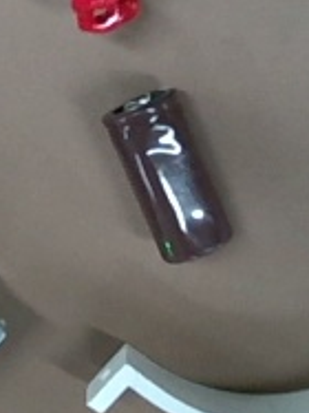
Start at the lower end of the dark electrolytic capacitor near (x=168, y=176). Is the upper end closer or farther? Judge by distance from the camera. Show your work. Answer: Ends: upper (x=133, y=98); lower (x=202, y=254)
Axis, lower to upper (right, down, forward): (-0.40, -0.89, -0.21)
Result: closer
